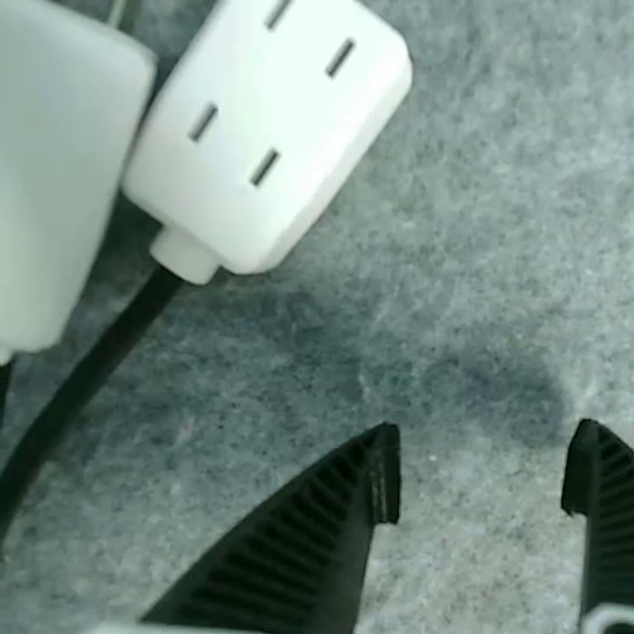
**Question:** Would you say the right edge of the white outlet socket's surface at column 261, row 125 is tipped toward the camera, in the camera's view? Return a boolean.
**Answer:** True

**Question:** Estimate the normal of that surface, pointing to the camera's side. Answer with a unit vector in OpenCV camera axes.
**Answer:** [-0.15, 0.16, -0.98]

